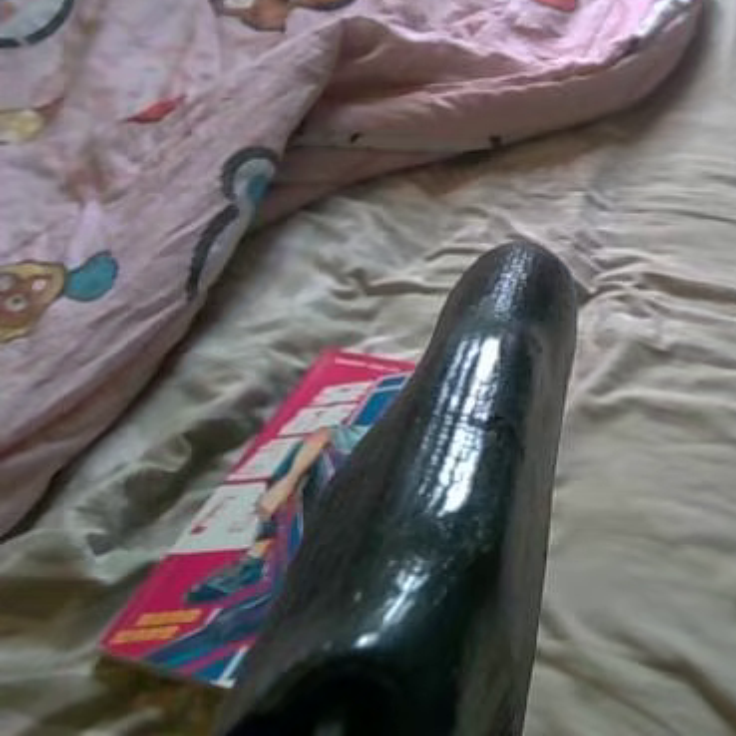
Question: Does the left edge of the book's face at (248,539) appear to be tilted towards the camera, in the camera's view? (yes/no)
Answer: No

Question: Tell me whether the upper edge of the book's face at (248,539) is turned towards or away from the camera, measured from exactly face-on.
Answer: Away from the camera

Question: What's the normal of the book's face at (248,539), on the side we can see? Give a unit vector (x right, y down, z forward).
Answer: x=-0.26, y=-0.69, z=-0.67

